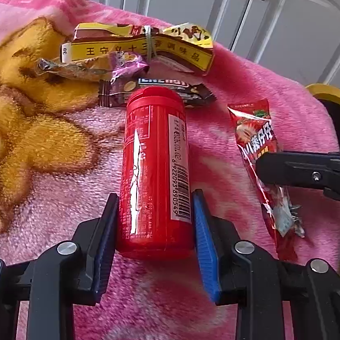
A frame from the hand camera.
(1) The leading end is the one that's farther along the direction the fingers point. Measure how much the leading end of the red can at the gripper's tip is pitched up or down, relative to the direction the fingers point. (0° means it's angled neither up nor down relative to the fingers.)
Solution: 39° up
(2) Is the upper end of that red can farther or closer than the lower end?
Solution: farther
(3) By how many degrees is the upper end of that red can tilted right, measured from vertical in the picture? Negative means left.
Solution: -1
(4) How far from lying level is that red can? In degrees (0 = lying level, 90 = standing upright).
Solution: 3°
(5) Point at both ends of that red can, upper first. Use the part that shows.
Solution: (152, 86) and (157, 260)
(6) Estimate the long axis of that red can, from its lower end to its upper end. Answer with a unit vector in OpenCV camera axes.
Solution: x=-0.05, y=-0.88, z=0.48
